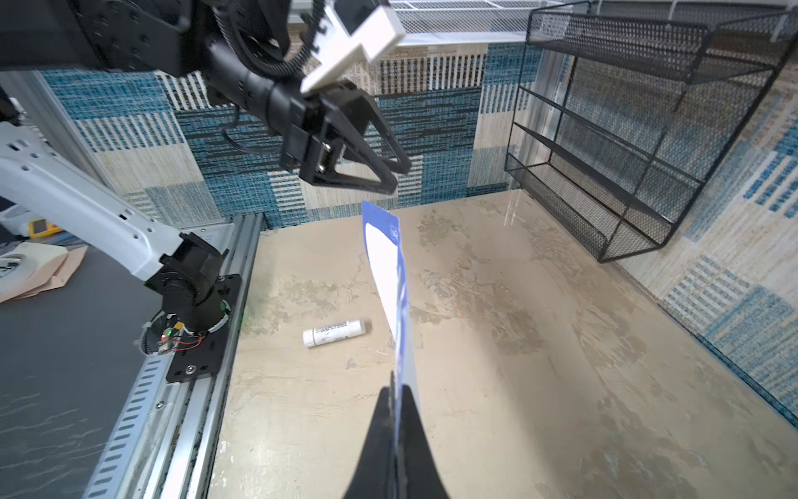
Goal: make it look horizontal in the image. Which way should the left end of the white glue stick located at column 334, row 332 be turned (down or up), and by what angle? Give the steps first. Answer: Ends: left column 303, row 340; right column 364, row 325
Result: turn it 14° up
